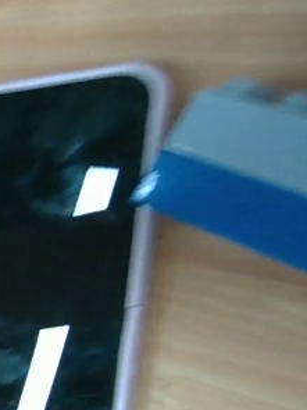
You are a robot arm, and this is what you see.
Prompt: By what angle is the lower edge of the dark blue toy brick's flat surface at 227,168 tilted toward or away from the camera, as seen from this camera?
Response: toward the camera by 3 degrees

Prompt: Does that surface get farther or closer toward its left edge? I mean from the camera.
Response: farther

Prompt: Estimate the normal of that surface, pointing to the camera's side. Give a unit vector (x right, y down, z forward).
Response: [-0.29, -0.01, -0.96]

